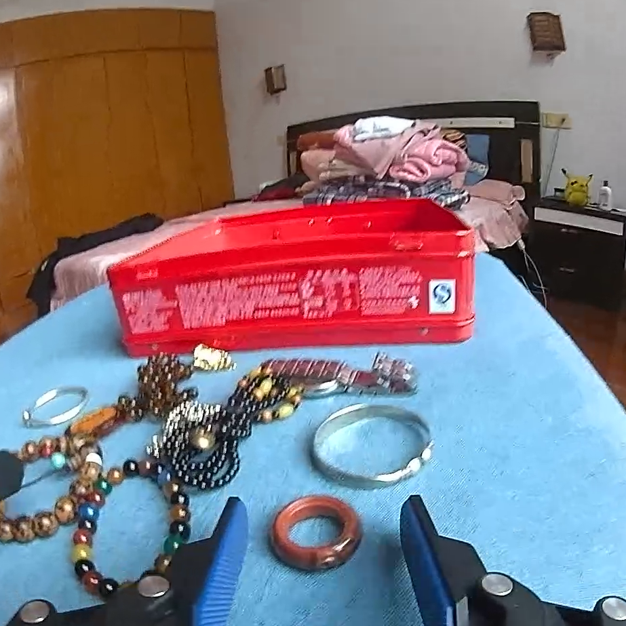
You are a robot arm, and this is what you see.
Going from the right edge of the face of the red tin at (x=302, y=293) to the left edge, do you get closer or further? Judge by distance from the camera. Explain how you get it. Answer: Normal (right, down, forward): x=-0.15, y=0.34, z=-0.93
Result: further
